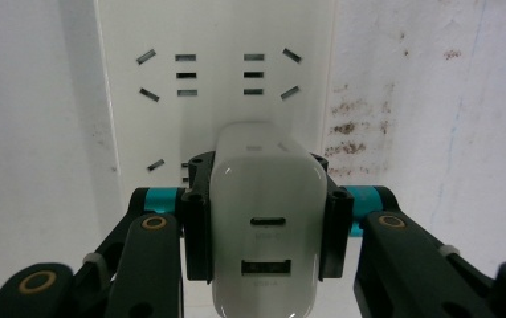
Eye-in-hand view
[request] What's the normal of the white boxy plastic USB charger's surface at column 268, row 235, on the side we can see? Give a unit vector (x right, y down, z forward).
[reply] x=0.12, y=0.25, z=-0.96
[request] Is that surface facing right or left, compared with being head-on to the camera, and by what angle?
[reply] right by 11 degrees
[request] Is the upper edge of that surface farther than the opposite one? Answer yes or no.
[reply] no
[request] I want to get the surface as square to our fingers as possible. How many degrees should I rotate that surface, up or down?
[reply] turn it down by 3 degrees
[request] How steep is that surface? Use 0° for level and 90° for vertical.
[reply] 4 degrees
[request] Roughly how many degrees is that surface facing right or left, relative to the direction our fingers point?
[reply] right by 1 degree
